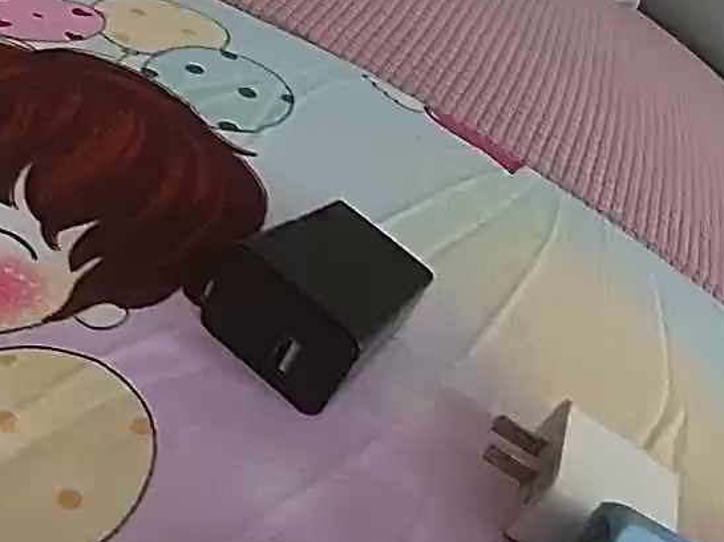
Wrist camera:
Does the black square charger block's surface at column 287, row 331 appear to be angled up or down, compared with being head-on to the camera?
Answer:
down
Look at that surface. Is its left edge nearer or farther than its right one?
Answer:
farther
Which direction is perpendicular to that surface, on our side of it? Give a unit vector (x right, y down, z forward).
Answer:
[-0.45, 0.27, -0.85]
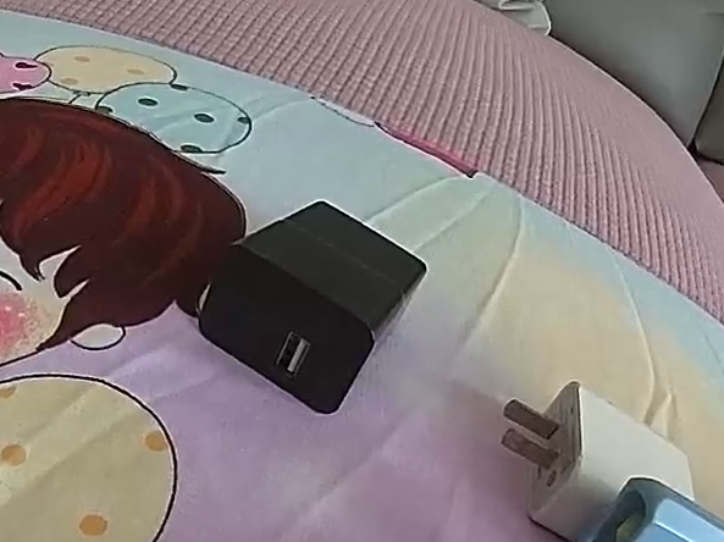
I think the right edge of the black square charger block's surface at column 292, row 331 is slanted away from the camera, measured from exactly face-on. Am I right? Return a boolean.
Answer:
false
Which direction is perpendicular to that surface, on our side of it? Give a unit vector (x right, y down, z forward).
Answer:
[-0.35, 0.28, -0.89]
